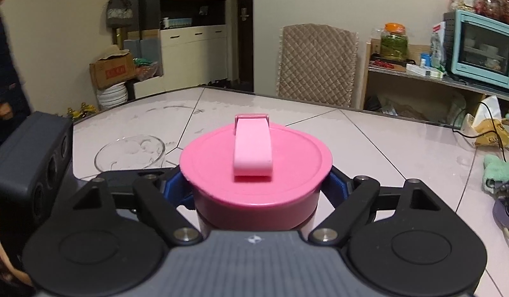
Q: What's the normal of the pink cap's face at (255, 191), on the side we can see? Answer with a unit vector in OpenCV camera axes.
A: (-0.01, -0.84, -0.55)
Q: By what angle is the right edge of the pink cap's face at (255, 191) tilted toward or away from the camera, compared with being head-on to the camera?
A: toward by 1 degree
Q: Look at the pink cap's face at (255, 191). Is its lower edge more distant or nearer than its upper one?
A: nearer
